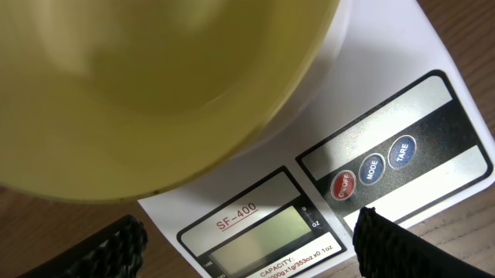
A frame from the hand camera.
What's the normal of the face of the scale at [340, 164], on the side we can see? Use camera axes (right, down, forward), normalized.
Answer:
x=-0.07, y=0.26, z=-0.96
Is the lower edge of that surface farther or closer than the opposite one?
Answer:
Farther.
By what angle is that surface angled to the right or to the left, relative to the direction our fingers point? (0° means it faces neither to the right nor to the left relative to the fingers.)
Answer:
To the left by 4°.
